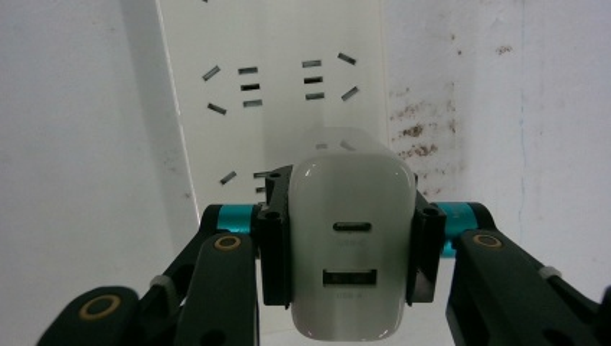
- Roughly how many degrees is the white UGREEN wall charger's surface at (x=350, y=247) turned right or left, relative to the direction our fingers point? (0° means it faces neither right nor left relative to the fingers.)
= 1 degree right
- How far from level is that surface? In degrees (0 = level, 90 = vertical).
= 4 degrees
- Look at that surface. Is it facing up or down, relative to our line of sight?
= down
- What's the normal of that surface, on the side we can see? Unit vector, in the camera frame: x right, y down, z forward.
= (0.02, 0.24, -0.97)
